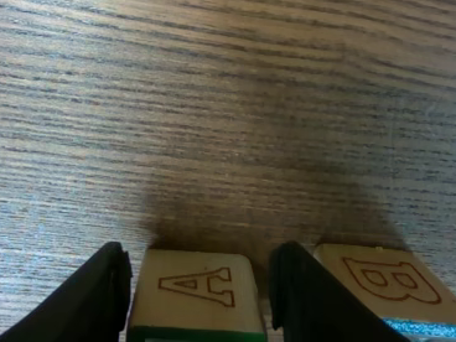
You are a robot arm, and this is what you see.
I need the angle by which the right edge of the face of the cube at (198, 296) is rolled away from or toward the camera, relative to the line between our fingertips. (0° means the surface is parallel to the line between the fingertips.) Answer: 4° away
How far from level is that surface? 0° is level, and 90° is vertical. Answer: 88°
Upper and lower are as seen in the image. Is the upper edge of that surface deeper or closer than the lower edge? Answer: Deeper
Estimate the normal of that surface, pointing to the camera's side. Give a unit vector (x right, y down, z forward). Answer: (0.10, -0.95, -0.29)
